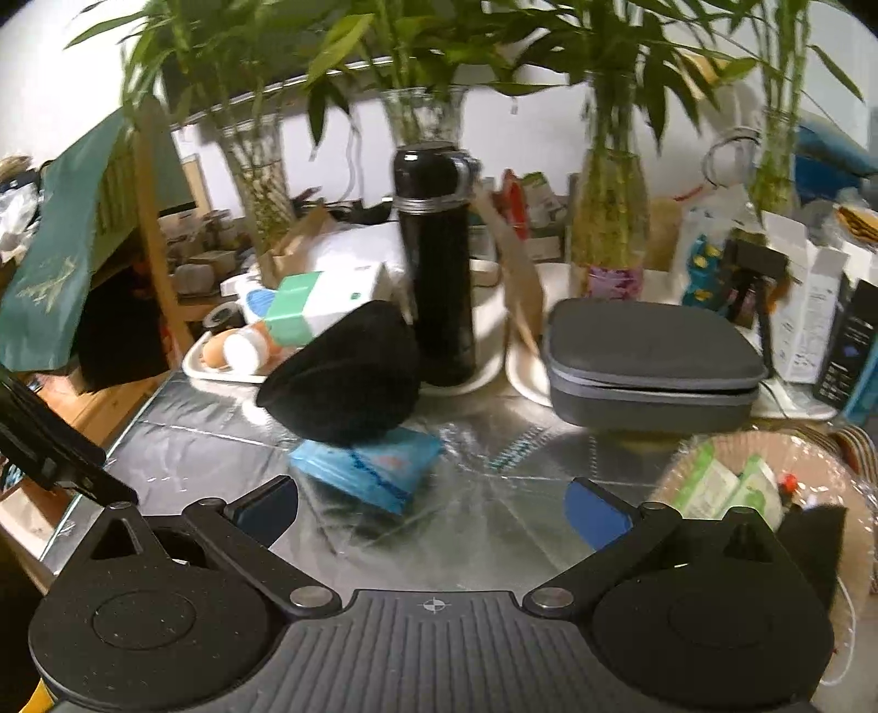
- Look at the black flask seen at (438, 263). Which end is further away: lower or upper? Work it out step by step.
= Ends: upper (427, 142); lower (447, 386)
Axis, lower to upper (right, down, forward): [-0.07, -0.79, -0.60]
Result: The lower end
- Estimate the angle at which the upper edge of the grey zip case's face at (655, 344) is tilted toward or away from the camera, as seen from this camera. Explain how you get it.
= Normal (right, down, forward): [-0.15, -0.83, -0.53]
Result: 59 degrees away from the camera
